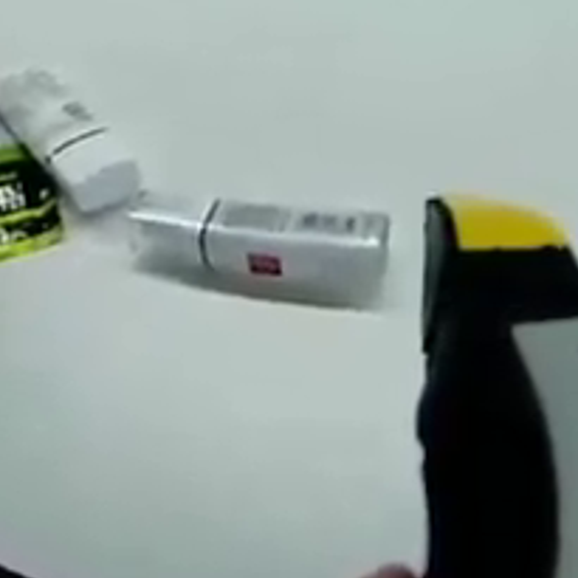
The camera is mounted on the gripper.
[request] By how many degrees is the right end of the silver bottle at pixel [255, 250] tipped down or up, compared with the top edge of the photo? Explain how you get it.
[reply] Ends: right [389, 259]; left [121, 231]
Result: 6° down.
